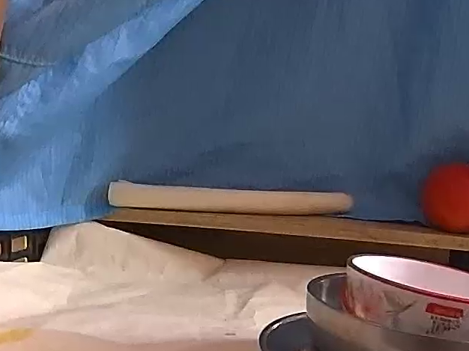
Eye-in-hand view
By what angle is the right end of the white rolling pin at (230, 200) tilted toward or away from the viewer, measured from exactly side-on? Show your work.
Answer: Ends: right (353, 207); left (108, 196)
Axis, left to right (right, down, forward): [0.99, 0.05, 0.09]
Result: away by 5 degrees
